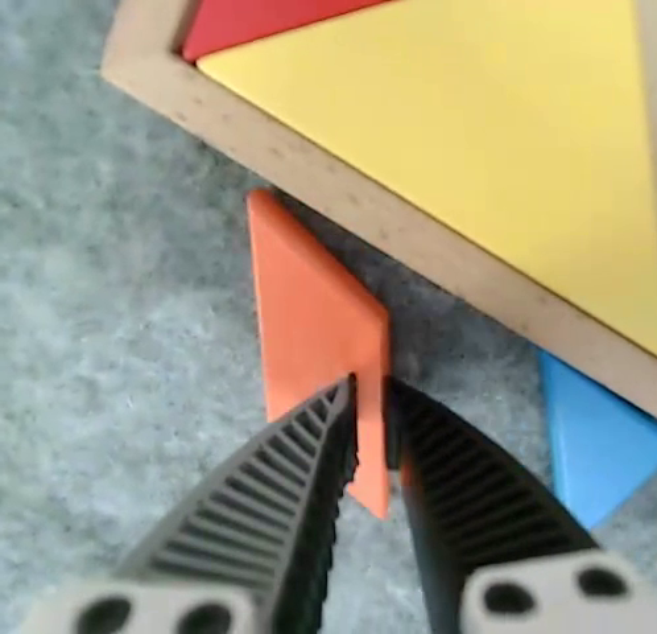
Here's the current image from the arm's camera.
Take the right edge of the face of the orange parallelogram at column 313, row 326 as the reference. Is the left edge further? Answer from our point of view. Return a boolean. True
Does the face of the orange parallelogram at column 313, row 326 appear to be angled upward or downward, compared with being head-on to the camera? Downward.
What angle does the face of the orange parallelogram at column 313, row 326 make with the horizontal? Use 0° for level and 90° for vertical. 18°.
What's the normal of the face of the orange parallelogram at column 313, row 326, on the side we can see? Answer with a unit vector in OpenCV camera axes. x=-0.51, y=0.43, z=-0.75
